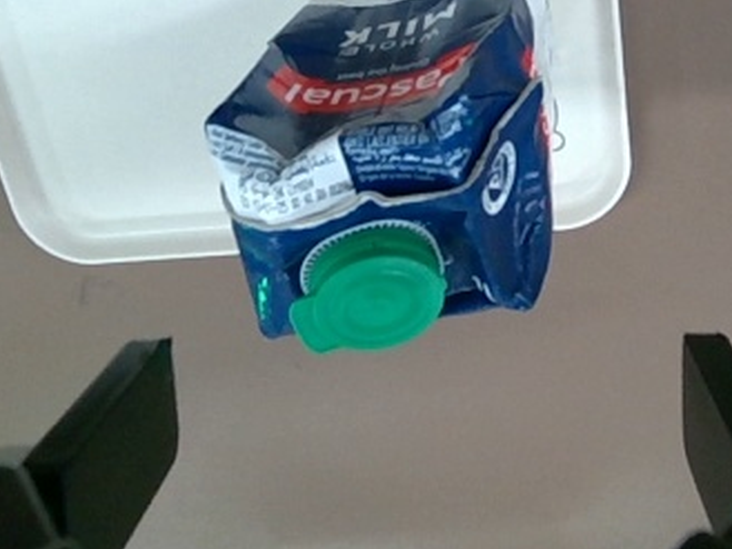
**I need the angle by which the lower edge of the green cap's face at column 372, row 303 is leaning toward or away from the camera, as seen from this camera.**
Away by 48°.

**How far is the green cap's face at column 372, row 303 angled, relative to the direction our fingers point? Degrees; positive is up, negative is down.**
-24

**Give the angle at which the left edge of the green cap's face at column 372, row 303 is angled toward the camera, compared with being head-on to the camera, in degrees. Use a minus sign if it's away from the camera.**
7

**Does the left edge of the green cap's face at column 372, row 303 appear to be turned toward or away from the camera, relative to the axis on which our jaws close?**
Toward.

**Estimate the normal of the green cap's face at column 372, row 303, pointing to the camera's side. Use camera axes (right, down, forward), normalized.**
(0.07, 0.71, -0.70)

